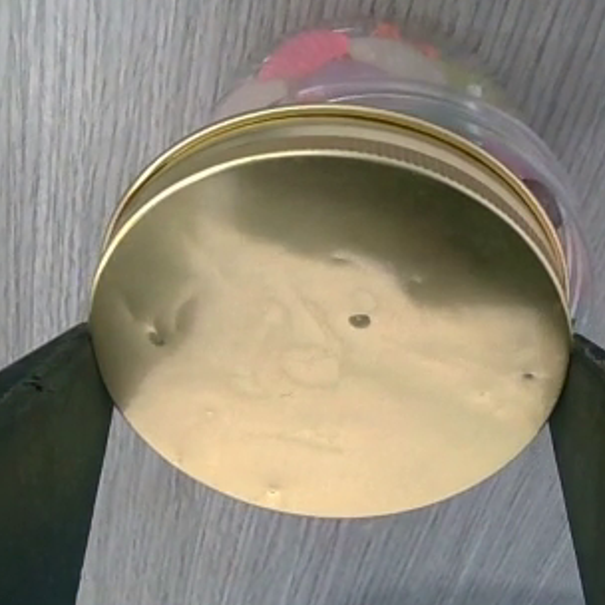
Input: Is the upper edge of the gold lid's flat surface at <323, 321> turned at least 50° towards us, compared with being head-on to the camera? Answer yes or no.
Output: no
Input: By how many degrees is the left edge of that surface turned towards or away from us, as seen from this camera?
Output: away from us by 5°
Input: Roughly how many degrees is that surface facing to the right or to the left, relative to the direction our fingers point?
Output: to the left by 2°
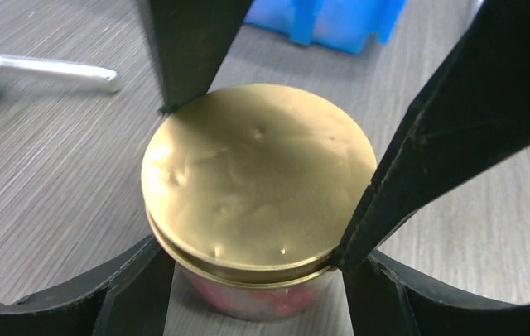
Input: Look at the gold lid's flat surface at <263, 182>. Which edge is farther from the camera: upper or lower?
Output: the upper edge
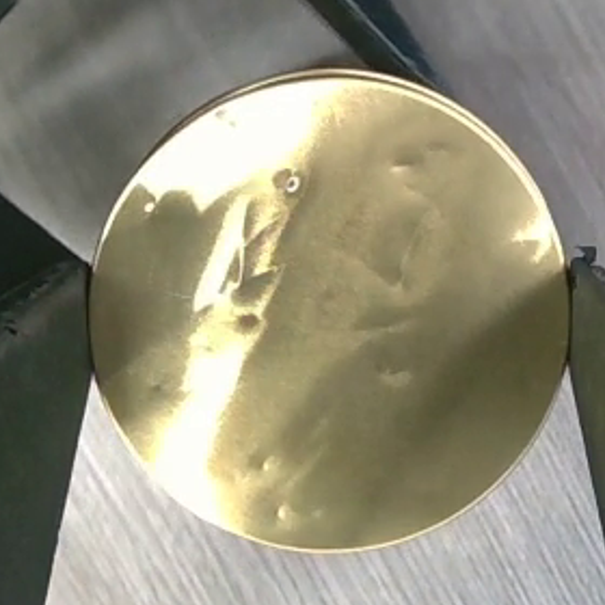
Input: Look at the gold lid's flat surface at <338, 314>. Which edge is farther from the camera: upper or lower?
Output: the lower edge
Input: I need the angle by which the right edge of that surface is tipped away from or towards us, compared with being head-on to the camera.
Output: 0°
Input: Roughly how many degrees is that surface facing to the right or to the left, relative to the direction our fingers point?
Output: to the right by 1°
